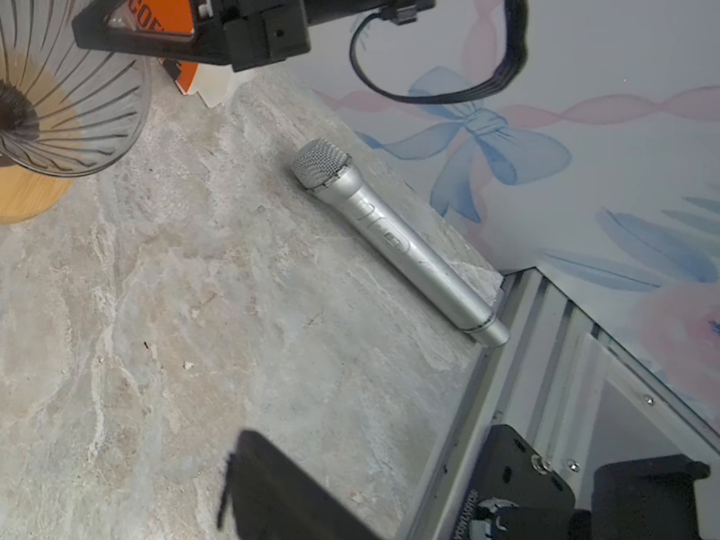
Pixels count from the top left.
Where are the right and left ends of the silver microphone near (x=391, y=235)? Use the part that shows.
(x=502, y=344) and (x=302, y=148)

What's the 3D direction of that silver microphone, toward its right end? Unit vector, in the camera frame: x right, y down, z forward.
x=0.60, y=0.68, z=0.42

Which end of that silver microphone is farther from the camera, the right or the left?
The right end.

